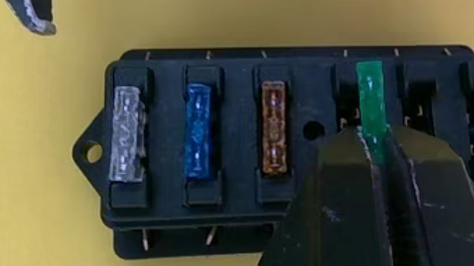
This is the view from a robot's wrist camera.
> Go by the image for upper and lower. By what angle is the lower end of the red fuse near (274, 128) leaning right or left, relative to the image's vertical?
0 deg
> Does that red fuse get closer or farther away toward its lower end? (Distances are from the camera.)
closer
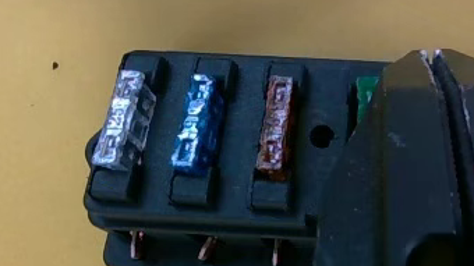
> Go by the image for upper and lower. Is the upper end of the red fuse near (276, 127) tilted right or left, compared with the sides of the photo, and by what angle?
right by 5 deg
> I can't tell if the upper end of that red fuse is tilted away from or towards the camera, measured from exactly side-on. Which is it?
away from the camera
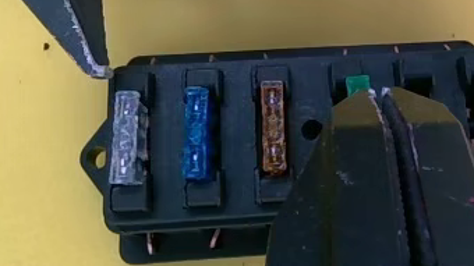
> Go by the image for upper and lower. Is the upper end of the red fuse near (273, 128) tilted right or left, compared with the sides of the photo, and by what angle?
left by 2 deg
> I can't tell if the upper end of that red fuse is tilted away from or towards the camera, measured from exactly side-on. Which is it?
away from the camera
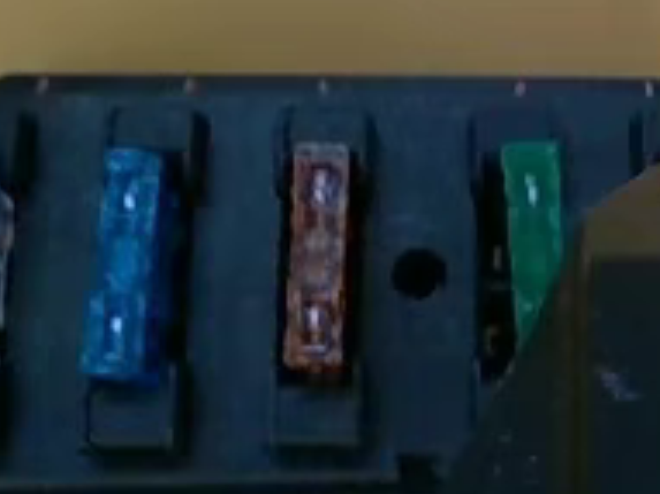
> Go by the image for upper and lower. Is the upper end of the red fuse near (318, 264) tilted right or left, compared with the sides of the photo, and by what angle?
right by 2 deg
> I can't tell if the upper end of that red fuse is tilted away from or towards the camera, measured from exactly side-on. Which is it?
away from the camera
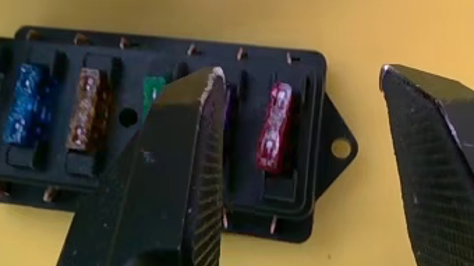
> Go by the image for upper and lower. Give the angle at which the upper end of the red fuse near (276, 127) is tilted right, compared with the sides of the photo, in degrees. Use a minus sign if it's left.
11
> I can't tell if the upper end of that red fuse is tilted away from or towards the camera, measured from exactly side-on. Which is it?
away from the camera
